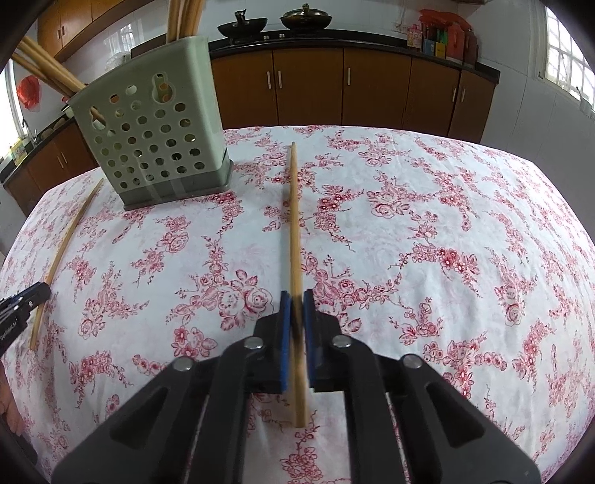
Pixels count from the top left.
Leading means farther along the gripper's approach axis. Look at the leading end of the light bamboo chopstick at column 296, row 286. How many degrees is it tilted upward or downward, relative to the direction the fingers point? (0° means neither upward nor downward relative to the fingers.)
36° upward
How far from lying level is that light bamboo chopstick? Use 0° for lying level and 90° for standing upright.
0°
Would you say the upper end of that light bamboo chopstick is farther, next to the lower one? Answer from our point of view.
yes
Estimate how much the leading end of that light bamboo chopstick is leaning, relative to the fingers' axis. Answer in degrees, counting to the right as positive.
-2
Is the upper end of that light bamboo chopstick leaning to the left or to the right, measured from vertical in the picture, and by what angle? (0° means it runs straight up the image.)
1° to the left
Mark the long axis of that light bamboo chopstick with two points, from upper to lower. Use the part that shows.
column 292, row 142 and column 300, row 427
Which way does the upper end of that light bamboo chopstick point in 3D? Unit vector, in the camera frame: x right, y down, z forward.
(-0.03, -0.77, 0.64)
